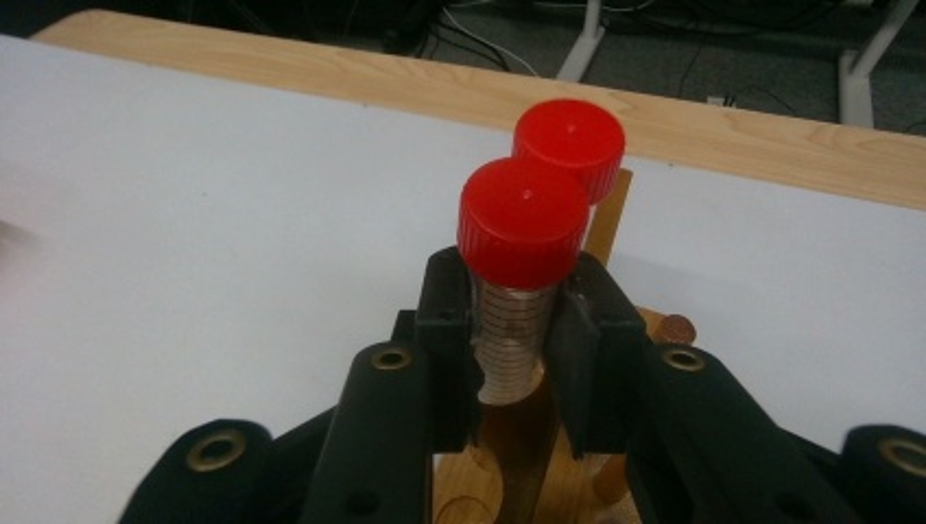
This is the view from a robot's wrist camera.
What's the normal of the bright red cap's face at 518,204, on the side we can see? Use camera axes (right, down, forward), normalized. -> x=-0.01, y=-0.54, z=-0.84
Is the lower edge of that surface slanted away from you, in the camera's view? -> no
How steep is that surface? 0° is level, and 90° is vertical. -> 6 degrees
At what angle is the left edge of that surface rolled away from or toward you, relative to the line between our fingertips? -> 1 degree away
